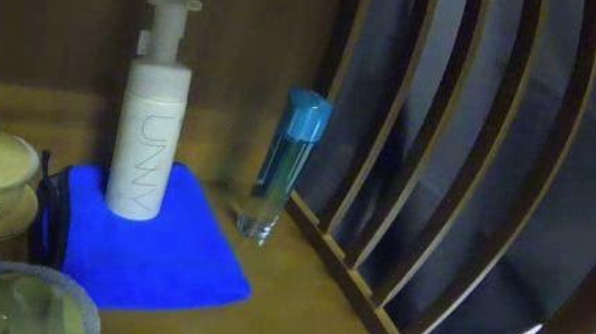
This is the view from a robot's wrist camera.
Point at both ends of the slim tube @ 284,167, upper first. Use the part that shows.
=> 315,92 and 247,239
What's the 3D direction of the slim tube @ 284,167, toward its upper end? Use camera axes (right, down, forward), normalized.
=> (0.37, -0.83, -0.42)
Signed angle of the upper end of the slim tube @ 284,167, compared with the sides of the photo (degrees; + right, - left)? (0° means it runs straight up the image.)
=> 25
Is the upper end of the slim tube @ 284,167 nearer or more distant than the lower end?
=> Nearer
